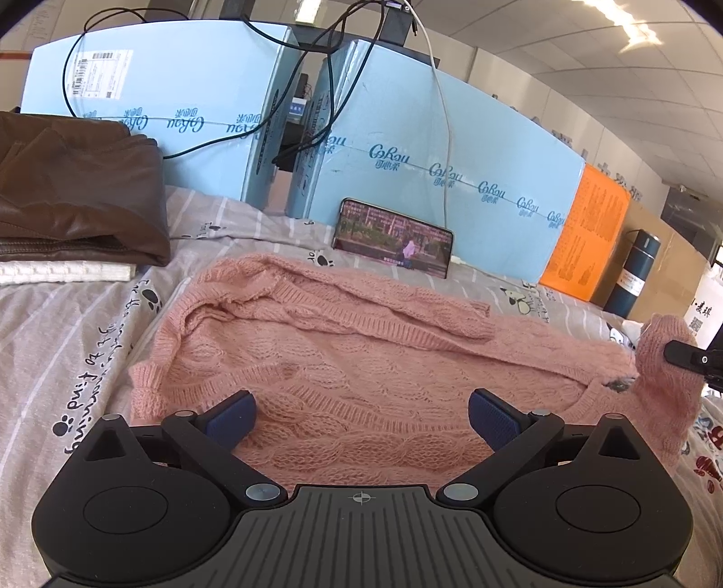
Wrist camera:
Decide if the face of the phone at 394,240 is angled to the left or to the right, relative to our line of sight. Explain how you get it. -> Normal (right, down, forward): (0.30, -0.01, -0.95)
Result: To the right.
